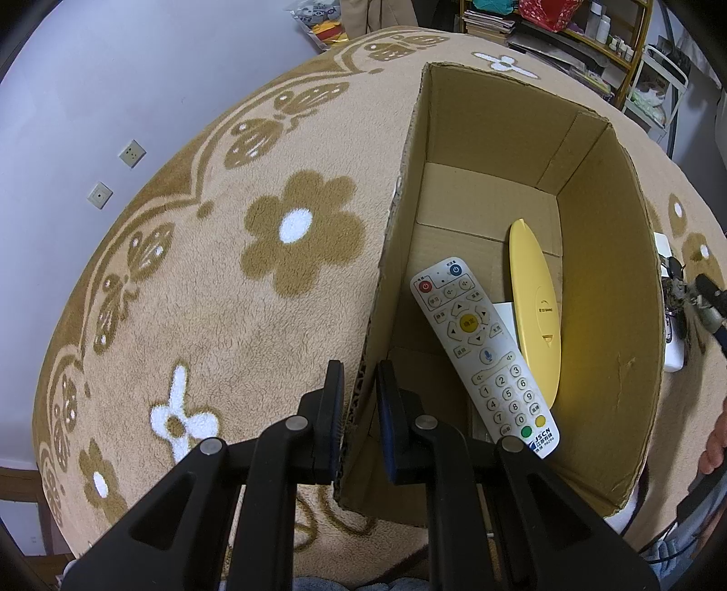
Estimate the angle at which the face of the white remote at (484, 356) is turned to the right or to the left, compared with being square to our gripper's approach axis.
8 deg left.

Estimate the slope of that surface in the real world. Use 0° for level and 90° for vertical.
5 deg.

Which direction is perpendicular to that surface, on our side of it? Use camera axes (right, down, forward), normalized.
x=-0.09, y=-0.37, z=-0.92

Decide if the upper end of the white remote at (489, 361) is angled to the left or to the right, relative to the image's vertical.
Left.

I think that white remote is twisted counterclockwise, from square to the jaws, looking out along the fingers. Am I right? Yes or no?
Yes.

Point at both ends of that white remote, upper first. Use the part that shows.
(428, 266) and (542, 458)

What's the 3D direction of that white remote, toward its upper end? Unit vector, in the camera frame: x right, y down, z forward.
x=-0.47, y=-0.81, z=0.36

